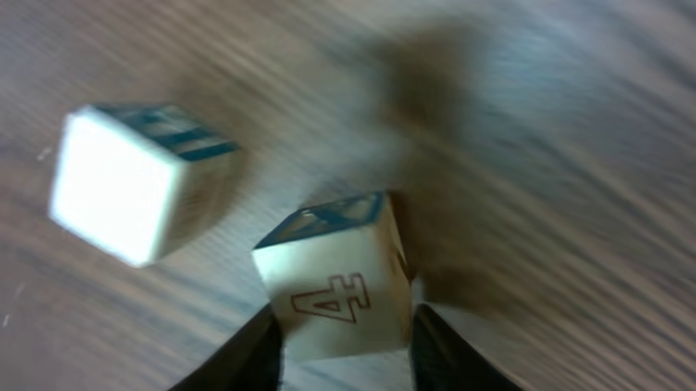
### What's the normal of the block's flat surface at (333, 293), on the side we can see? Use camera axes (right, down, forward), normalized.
(-0.14, 0.23, -0.96)

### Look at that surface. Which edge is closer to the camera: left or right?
Right.

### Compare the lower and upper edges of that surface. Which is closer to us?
Upper.

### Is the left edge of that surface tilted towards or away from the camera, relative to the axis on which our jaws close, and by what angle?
Away by 8°.

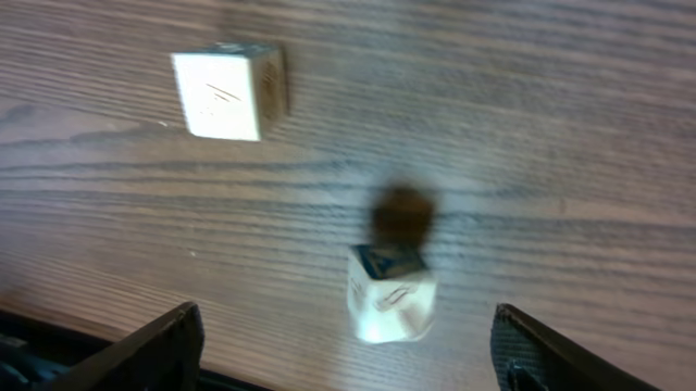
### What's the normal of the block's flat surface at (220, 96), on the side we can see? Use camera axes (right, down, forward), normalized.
(-0.22, 0.48, -0.85)

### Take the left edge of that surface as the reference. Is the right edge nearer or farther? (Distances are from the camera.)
Nearer.

